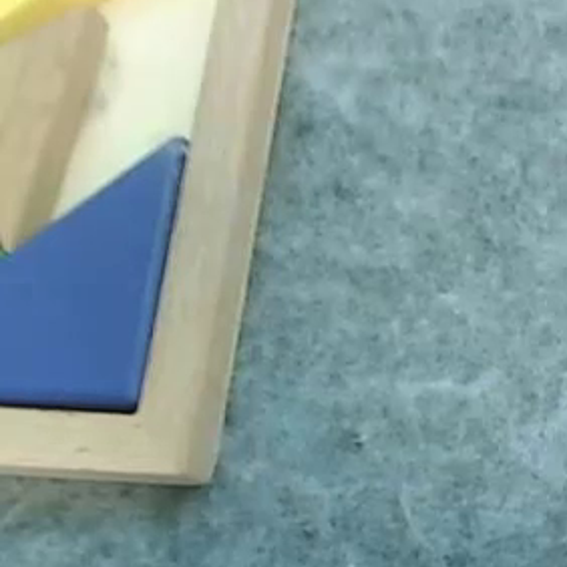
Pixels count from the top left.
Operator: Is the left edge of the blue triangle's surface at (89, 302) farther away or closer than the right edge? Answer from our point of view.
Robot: farther away
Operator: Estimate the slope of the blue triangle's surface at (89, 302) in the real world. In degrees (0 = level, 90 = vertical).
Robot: 1 deg
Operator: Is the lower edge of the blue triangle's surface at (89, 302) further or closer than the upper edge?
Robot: closer
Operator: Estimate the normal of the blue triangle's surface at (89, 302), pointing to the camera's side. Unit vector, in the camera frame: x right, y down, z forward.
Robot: (-0.32, -0.41, -0.86)
